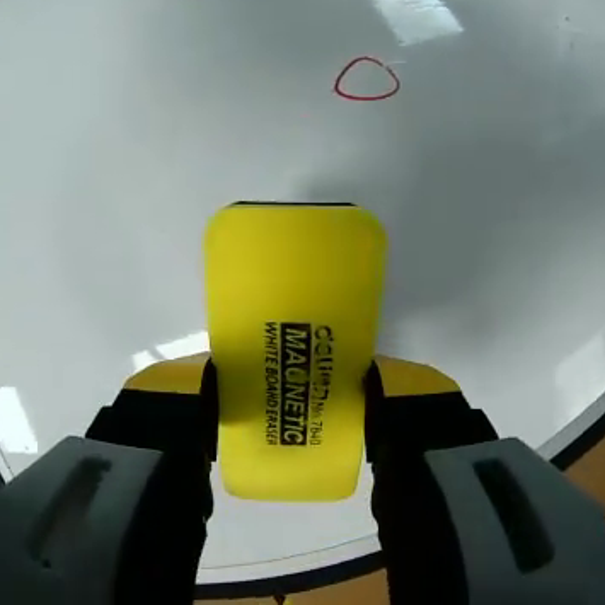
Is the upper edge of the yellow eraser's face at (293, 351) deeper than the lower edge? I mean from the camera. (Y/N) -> N
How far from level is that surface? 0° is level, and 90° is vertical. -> 13°
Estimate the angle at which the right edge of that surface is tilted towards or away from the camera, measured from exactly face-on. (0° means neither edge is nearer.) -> Towards by 2°
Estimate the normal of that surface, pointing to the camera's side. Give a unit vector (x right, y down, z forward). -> (-0.01, 0.29, -0.96)
